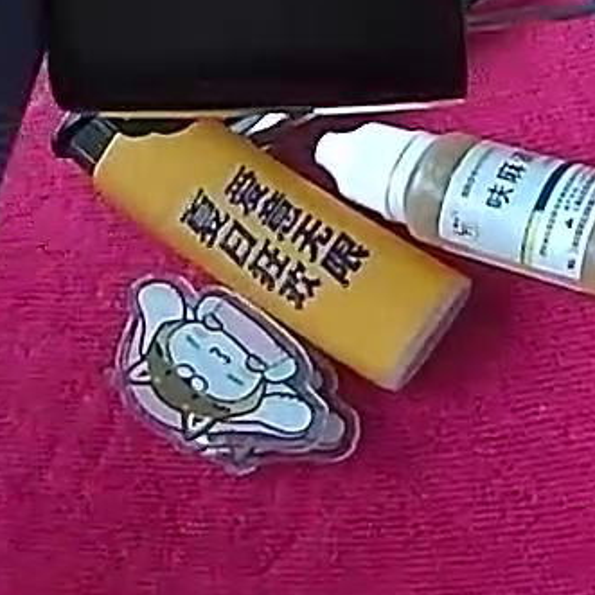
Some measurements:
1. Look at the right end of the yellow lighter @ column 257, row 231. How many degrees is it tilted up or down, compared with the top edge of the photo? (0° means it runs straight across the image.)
down by 34 deg
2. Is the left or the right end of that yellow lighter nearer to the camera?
right
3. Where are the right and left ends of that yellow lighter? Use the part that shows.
column 438, row 344 and column 83, row 105
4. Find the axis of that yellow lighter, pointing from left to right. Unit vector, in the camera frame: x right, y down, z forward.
[0.78, 0.56, -0.30]
